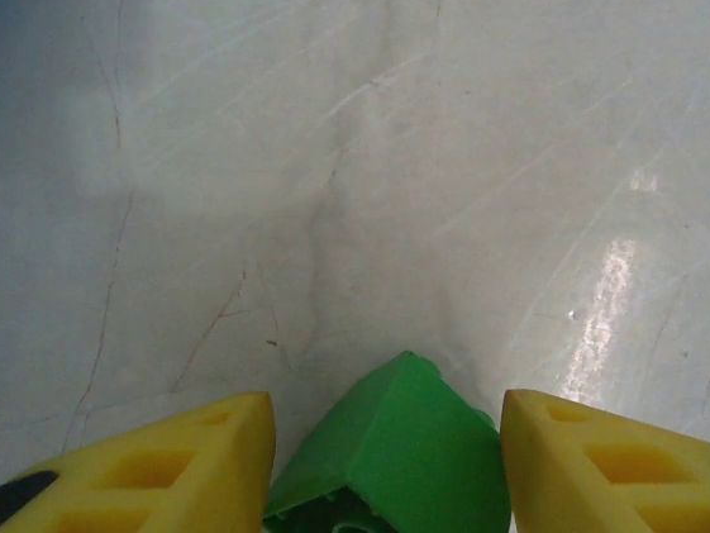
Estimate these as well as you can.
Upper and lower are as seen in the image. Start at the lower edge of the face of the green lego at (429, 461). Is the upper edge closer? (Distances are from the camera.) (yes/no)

No.

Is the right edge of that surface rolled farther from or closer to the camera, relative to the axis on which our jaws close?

Farther from the camera.

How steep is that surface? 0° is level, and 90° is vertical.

43°.

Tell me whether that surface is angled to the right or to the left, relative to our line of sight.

To the right.

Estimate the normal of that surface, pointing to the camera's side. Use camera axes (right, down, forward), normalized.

(0.52, -0.48, -0.71)

